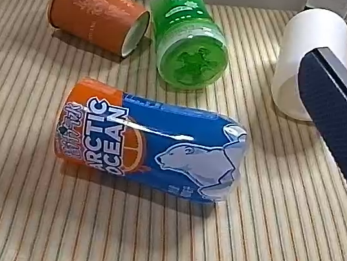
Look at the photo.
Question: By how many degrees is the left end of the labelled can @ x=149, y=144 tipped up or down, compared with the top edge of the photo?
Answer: Up by 17 deg

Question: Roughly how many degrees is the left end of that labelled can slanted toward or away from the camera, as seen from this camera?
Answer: Away by 7 deg

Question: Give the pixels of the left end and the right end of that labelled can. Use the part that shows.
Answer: x=59, y=113 and x=241, y=169

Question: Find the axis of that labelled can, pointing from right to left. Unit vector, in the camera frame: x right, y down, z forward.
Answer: [-0.95, -0.29, 0.06]

